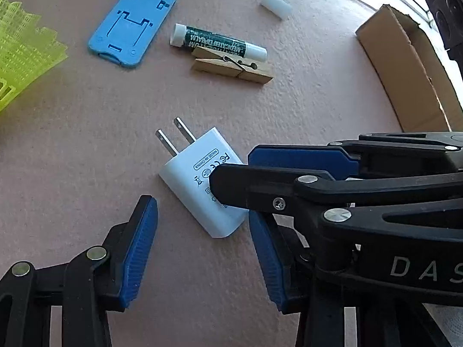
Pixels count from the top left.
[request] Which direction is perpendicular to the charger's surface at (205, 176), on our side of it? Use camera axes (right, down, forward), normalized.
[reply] x=0.44, y=-0.19, z=-0.88
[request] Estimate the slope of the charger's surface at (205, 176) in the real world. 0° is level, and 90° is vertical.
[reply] 2 degrees
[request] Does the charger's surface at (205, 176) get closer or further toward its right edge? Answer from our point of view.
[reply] further
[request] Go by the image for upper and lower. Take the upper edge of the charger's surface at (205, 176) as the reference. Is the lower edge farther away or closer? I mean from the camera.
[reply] closer
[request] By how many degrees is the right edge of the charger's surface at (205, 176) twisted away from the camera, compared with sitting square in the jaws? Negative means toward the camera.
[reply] 20
